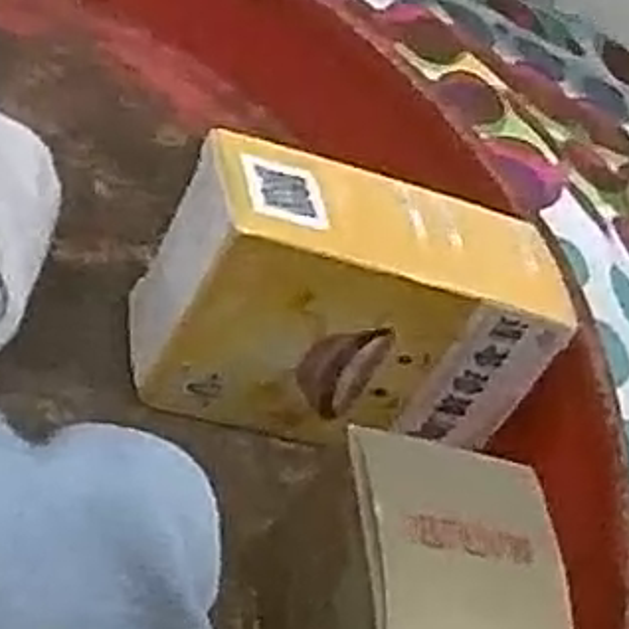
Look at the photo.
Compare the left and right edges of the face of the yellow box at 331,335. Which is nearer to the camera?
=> The left edge.
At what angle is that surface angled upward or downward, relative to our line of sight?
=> 48 degrees downward.
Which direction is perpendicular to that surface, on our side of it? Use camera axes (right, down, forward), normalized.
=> [0.18, 0.72, -0.68]
